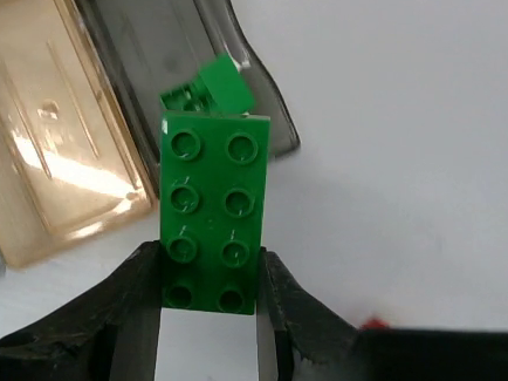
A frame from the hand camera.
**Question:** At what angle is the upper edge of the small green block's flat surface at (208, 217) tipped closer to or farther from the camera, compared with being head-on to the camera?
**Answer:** Closer by 15 degrees

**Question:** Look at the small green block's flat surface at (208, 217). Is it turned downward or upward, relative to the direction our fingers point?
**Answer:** Up

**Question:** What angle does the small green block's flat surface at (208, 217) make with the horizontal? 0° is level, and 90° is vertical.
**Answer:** 14 degrees

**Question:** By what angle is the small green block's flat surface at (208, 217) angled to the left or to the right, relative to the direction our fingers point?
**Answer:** Left by 1 degree

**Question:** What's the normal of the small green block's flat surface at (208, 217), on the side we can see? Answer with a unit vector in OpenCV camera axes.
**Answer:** x=0.03, y=0.19, z=-0.98

